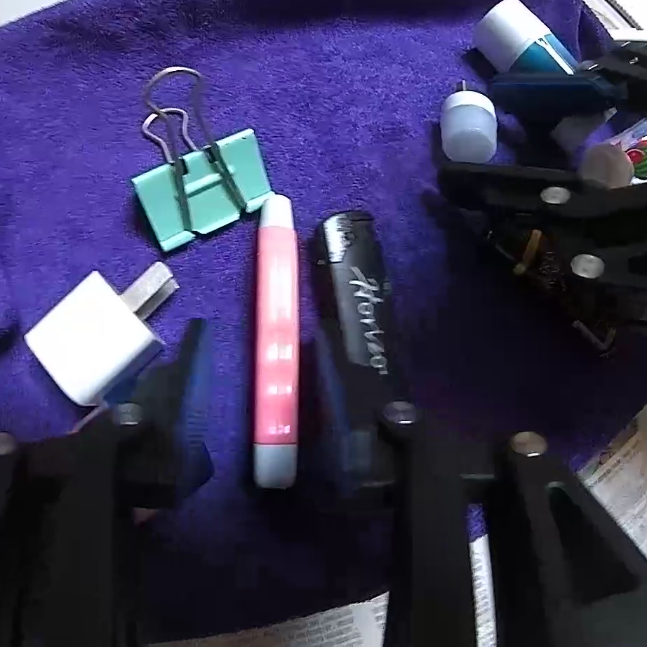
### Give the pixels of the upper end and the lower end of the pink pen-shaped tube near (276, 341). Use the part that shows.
(277, 193) and (274, 488)

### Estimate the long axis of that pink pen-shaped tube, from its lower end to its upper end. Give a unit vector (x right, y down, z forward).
x=-0.03, y=-0.98, z=0.19

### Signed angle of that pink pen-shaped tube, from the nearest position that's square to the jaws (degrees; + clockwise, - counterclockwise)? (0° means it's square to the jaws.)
1

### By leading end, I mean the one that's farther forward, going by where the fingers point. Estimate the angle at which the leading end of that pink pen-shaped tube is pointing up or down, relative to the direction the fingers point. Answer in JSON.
{"direction": "up", "degrees": 50}

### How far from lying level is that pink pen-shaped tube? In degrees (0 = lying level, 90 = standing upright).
1 deg

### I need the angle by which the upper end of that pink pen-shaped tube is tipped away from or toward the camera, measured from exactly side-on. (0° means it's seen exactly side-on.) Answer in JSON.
{"direction": "away", "degrees": 10}

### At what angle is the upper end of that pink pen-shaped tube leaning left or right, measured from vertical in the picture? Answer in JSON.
{"direction": "none", "degrees": 0}

